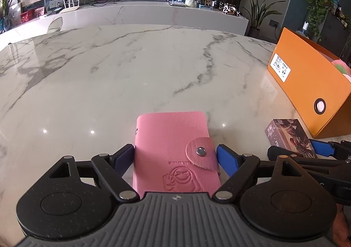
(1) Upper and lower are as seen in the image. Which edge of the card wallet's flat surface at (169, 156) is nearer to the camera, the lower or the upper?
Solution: The lower edge
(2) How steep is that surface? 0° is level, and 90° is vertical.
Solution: 9°
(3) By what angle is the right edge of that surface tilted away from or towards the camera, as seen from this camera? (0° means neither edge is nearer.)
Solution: Towards the camera by 3°
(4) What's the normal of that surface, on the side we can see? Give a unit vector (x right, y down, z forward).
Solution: [-0.02, -0.57, -0.82]
